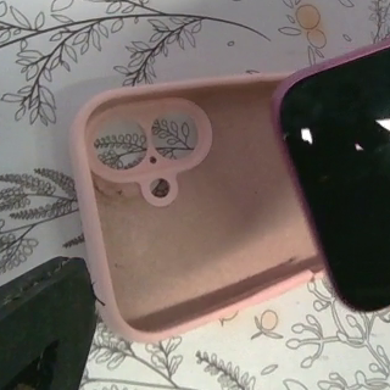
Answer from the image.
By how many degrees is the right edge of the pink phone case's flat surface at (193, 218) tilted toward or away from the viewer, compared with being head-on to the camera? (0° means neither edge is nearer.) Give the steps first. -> Normal (right, down, forward): (0.40, -0.08, -0.91)
Result: Away from the viewer by 23 degrees
